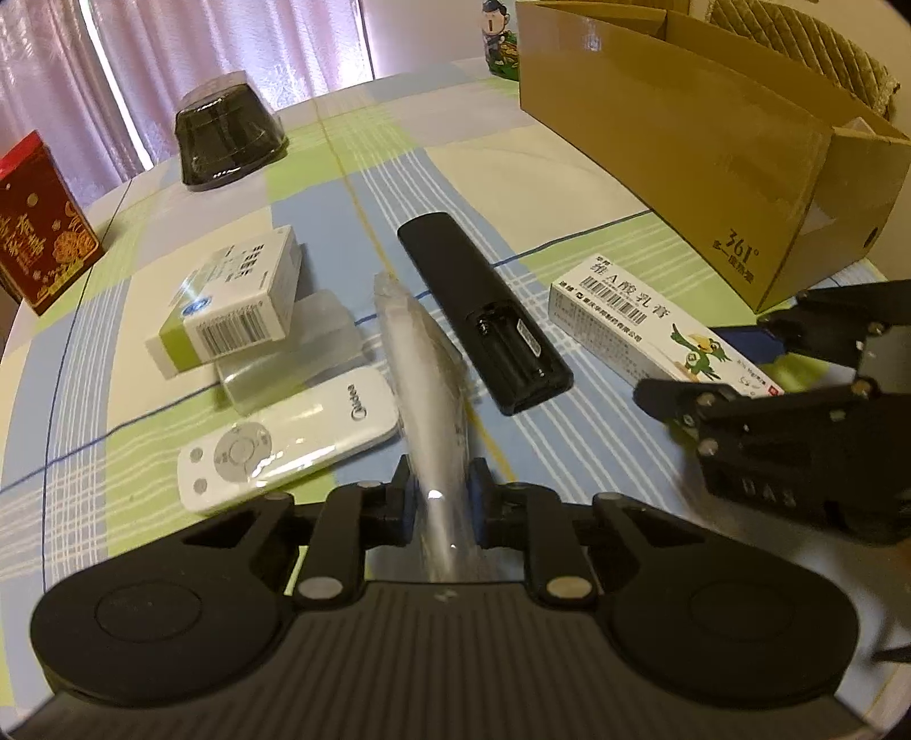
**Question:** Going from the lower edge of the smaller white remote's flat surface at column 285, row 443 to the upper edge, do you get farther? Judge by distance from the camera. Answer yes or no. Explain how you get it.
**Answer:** Normal (right, down, forward): (-0.04, -0.54, -0.84)
Result: Yes

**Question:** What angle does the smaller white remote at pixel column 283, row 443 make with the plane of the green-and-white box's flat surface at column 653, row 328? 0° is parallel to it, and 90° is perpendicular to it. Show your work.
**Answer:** Ends: right column 392, row 394; left column 176, row 490
Axis, left to right (right, down, forward): (0.89, -0.40, 0.22)
Other normal: (-0.13, -0.56, -0.82)
Result: 4 degrees

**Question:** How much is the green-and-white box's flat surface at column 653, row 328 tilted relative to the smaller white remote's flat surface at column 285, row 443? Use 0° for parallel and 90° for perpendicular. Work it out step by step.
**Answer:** Normal (right, down, forward): (-0.13, -0.56, -0.82)
Other normal: (-0.04, -0.54, -0.84)
Result: 5 degrees

